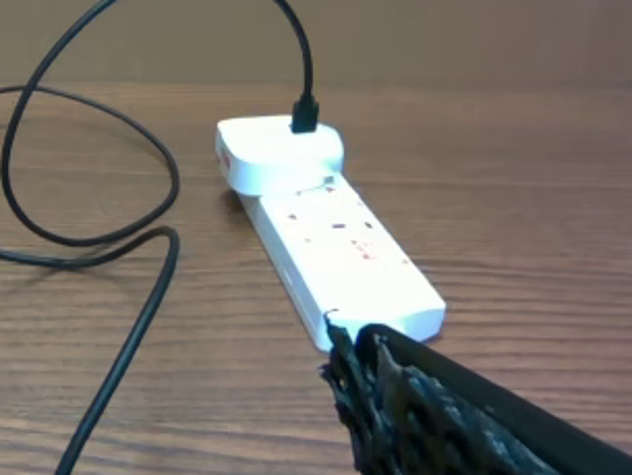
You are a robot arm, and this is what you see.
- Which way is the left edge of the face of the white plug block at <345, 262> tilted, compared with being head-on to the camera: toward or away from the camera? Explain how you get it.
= Normal (right, down, forward): x=0.12, y=-0.78, z=-0.61
Result: toward the camera
